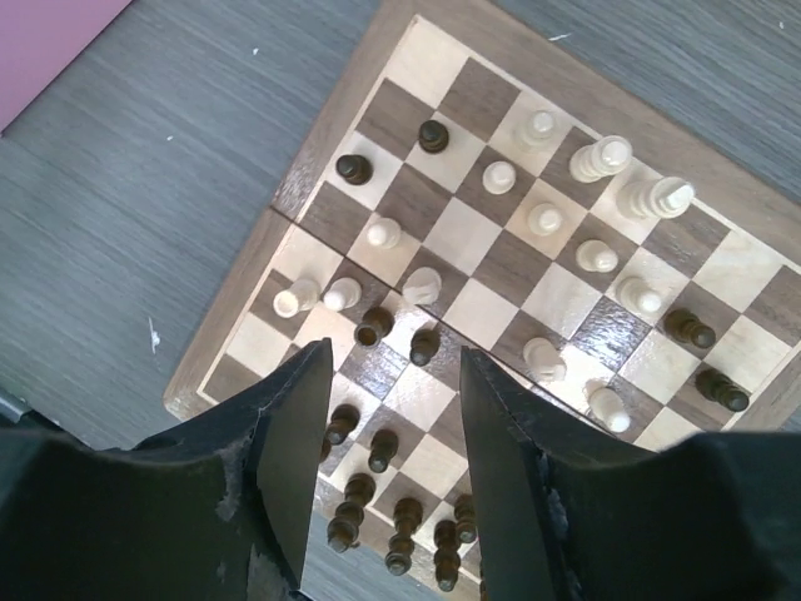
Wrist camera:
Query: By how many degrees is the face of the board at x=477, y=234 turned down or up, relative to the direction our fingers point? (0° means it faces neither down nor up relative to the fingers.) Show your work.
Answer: Normal (right, down, forward): x=-0.14, y=0.18, z=-0.97
Fingers: x=0.01, y=-0.77, z=0.64
Result: up by 40 degrees
